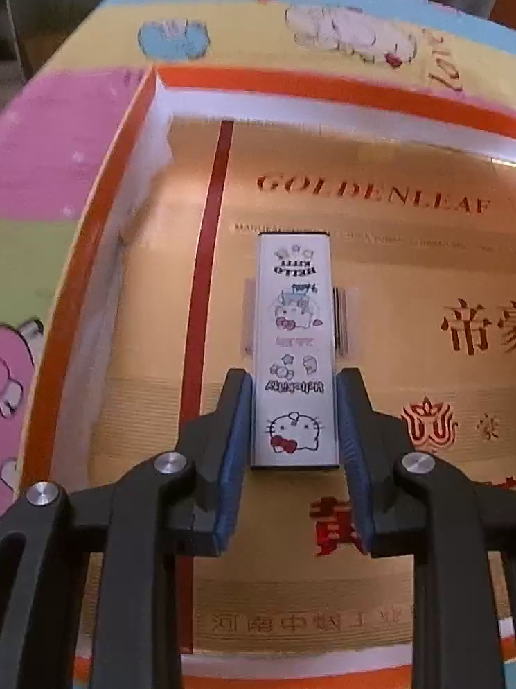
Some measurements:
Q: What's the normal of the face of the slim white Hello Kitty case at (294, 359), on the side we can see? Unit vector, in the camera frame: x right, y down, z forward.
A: x=0.02, y=-0.37, z=-0.93
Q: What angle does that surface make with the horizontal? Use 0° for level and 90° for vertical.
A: 3 deg.
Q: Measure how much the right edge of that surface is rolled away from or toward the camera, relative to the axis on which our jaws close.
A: Away by 5 deg.
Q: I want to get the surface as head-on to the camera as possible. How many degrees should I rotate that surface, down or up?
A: Turn it down by 20 deg.
